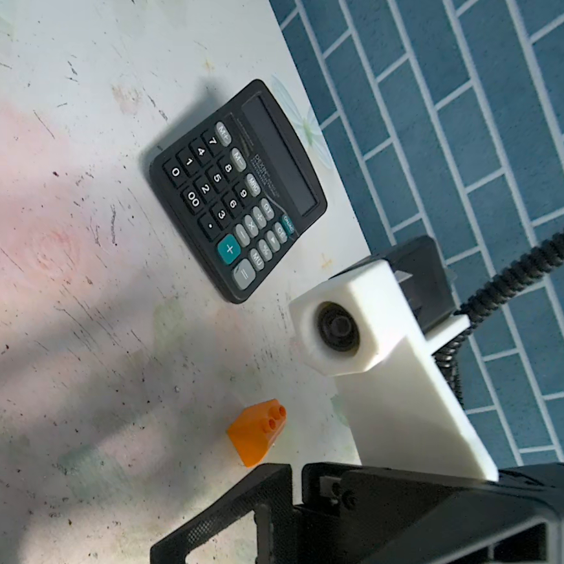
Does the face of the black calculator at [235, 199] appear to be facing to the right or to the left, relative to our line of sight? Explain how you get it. Normal (right, down, forward): (0.72, -0.31, -0.63)
Result: To the right.
